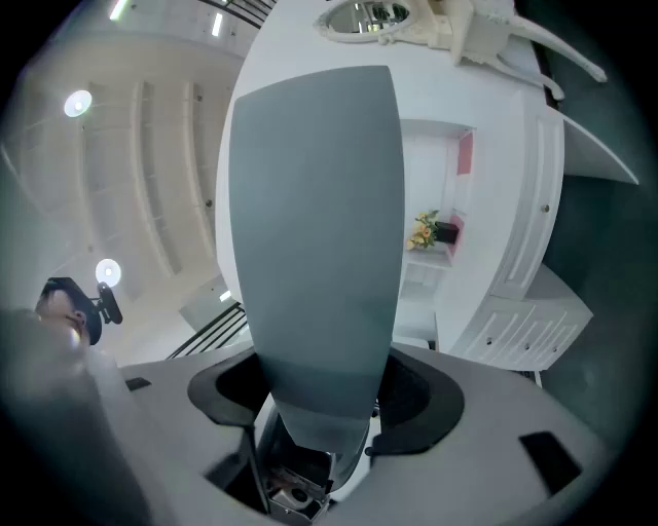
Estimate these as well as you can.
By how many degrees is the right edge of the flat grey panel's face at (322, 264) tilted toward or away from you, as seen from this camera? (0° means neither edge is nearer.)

toward by 9°

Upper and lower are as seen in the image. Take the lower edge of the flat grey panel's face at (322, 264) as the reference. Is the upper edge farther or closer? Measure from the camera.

closer

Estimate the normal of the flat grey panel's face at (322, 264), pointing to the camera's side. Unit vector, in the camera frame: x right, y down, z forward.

x=-0.10, y=0.21, z=-0.97

